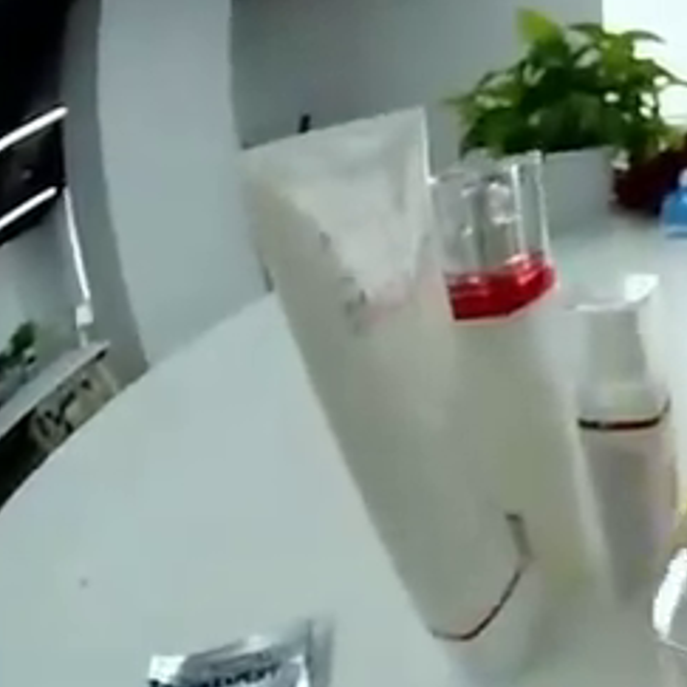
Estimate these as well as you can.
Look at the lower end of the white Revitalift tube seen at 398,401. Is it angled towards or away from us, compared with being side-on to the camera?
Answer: Away from us
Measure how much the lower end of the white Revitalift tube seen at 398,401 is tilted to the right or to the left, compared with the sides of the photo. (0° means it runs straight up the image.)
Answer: 17 degrees to the right
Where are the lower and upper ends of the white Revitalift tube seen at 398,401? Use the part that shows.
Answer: 508,673 and 335,118
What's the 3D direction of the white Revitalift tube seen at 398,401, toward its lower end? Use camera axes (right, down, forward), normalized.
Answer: x=0.33, y=0.92, z=0.22
